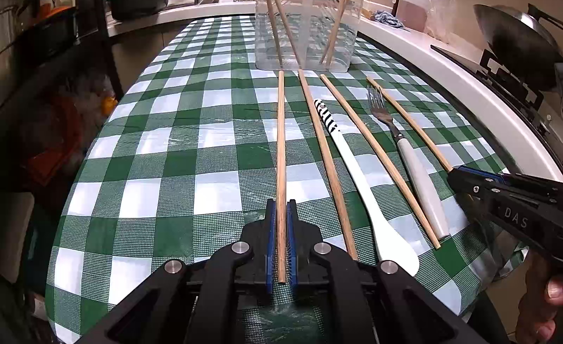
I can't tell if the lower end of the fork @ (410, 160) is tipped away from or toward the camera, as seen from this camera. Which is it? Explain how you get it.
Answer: Ends: lower (445, 237); upper (365, 88)
Axis, upper to lower (right, down, forward): (-0.01, 0.73, -0.68)
Result: toward
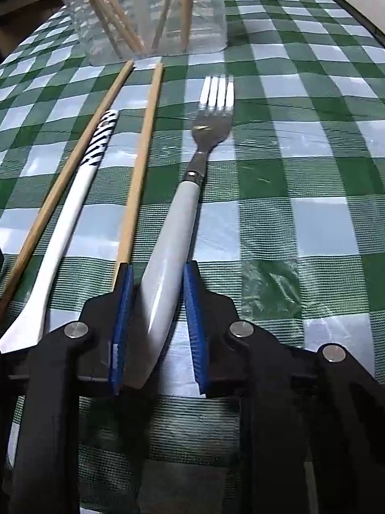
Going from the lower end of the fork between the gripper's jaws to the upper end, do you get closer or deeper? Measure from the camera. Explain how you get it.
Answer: Ends: upper (225, 74); lower (127, 385)
Axis, lower to upper (right, down, forward): (0.24, -0.86, 0.46)
Result: deeper
